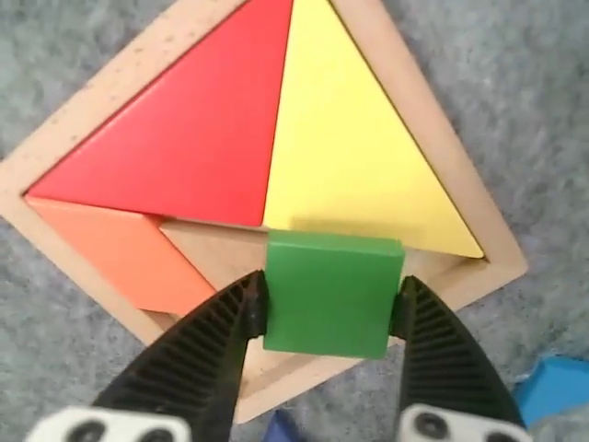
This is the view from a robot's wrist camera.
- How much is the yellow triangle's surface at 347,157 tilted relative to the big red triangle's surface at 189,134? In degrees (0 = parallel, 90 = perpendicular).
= 1 degree
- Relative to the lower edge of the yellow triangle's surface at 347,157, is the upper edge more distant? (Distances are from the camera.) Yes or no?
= no
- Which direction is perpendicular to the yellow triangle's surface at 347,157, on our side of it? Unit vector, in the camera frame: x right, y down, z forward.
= x=0.00, y=0.41, z=-0.91
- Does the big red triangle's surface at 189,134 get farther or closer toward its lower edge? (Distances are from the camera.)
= farther
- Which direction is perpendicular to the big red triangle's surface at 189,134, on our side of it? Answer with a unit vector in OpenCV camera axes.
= x=0.02, y=0.40, z=-0.92
